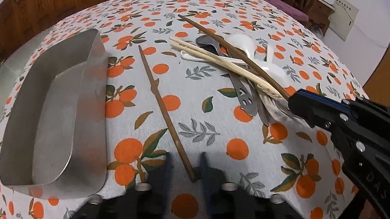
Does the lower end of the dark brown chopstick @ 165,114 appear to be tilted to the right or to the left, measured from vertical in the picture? Right.
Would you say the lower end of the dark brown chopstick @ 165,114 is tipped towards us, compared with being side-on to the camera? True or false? True.
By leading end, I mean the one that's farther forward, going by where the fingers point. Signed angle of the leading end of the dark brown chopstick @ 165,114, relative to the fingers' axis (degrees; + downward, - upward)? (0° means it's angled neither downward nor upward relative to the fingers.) -42
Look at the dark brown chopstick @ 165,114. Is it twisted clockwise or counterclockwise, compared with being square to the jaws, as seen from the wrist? CCW.
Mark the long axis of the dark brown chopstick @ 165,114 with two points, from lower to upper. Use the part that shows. 194,181 and 139,46
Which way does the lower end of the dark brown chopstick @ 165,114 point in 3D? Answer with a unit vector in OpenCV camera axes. x=0.41, y=0.75, z=-0.51
